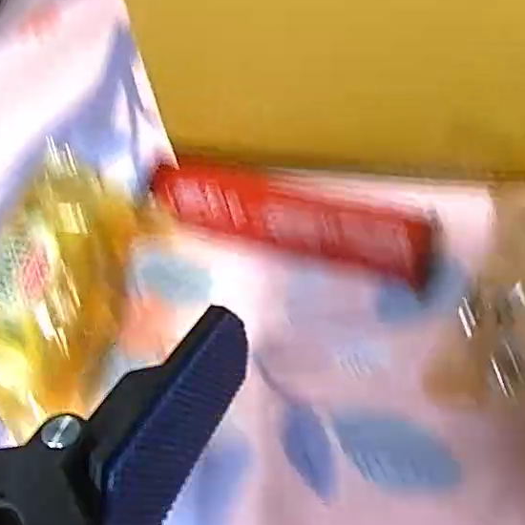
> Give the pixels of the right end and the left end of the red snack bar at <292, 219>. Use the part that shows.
<433, 255> and <152, 178>
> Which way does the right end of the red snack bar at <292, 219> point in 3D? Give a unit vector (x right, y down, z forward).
(0.93, 0.26, -0.26)
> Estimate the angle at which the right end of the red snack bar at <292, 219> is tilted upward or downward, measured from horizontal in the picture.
15° downward
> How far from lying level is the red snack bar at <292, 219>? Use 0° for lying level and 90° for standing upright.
0°
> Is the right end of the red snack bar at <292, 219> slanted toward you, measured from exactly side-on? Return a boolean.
True
